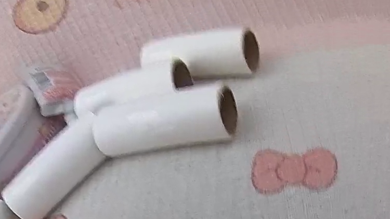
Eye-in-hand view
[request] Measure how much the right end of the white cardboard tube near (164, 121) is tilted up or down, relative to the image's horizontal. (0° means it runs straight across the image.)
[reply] Up by 12°.
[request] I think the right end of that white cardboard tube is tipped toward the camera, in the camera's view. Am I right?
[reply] Yes.
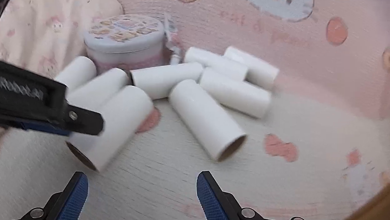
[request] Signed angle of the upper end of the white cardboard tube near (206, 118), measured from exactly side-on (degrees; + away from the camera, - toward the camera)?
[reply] 27
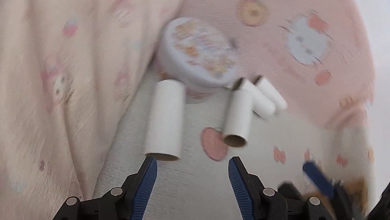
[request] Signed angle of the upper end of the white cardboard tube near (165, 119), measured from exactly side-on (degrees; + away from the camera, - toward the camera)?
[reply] 25
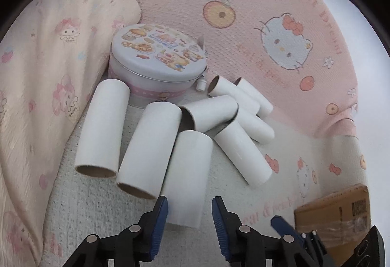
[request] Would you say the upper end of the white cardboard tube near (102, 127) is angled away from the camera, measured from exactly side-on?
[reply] Yes.
